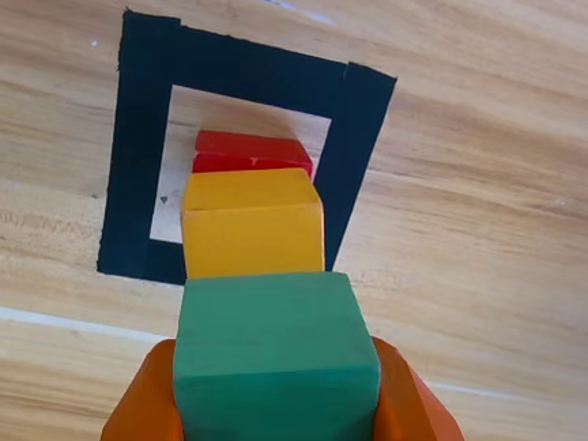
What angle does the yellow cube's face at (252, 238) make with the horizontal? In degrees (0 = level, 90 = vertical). 2 degrees.
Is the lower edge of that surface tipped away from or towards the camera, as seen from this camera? Away.
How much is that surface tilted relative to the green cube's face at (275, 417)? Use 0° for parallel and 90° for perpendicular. 4 degrees.
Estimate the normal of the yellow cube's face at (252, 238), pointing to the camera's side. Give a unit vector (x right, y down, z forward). [0.12, 0.29, -0.95]
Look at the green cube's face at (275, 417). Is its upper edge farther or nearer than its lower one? Nearer.
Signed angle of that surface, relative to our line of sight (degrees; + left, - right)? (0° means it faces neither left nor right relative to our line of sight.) -5
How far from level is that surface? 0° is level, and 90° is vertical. 3 degrees.
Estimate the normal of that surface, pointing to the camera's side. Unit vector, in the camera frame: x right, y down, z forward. [0.10, 0.36, -0.93]
